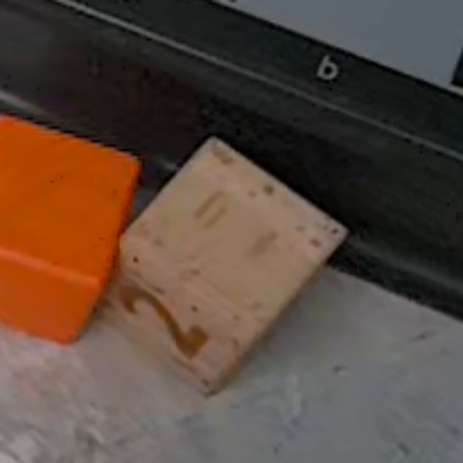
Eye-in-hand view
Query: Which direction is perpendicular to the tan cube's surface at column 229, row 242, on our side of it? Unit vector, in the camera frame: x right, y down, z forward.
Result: x=0.29, y=-0.42, z=-0.86
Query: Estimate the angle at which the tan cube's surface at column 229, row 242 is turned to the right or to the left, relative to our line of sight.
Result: To the right by 19 deg.
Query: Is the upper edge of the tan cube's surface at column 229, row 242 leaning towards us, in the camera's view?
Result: No.
